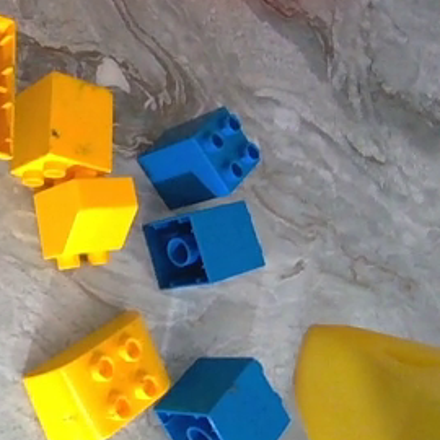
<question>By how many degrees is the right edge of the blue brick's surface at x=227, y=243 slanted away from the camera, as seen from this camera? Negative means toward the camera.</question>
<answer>49</answer>
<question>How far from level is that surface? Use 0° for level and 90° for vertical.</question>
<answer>2 degrees</answer>
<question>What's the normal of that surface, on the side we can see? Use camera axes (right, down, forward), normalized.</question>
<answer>x=0.74, y=-0.16, z=-0.66</answer>
